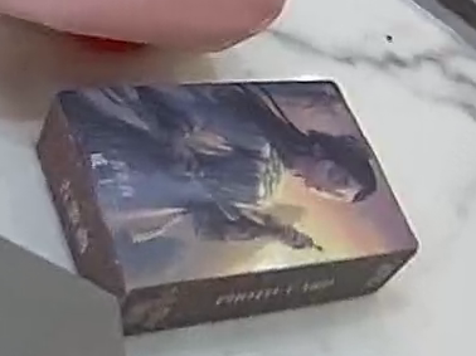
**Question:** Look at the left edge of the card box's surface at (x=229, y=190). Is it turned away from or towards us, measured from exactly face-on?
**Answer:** Towards us

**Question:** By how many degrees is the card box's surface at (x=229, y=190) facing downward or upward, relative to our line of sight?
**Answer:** 38 deg upward

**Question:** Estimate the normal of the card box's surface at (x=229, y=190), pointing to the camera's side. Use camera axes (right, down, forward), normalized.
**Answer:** [0.39, -0.57, -0.72]

